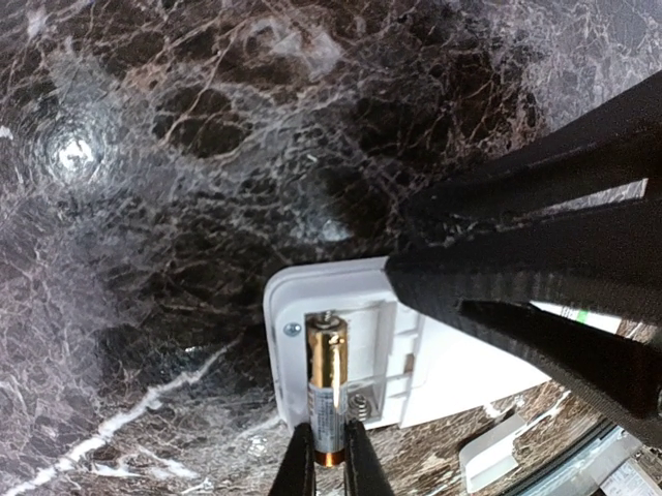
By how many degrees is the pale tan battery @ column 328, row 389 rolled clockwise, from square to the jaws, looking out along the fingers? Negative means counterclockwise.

-1

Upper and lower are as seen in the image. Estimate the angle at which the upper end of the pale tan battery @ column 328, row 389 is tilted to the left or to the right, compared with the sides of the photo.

2° to the left

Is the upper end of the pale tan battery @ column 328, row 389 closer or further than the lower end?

Closer

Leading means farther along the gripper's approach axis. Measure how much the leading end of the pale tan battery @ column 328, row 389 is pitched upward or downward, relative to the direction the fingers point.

75° upward

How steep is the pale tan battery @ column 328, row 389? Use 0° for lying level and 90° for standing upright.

15°

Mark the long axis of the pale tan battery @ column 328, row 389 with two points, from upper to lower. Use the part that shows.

column 325, row 312 and column 330, row 466

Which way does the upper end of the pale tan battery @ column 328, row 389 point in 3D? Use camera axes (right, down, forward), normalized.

(-0.03, -0.99, -0.15)

